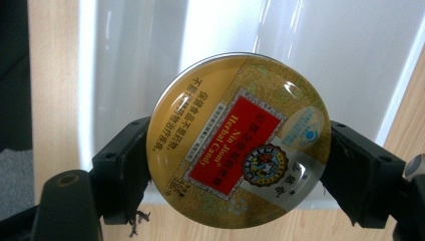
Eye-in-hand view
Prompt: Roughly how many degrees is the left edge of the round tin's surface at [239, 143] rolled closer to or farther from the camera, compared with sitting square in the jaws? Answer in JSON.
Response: {"direction": "closer", "degrees": 2}

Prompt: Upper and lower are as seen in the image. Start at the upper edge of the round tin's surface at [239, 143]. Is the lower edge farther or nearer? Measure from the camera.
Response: farther

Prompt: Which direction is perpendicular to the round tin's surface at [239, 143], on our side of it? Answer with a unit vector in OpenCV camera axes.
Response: (0.04, 0.28, -0.96)

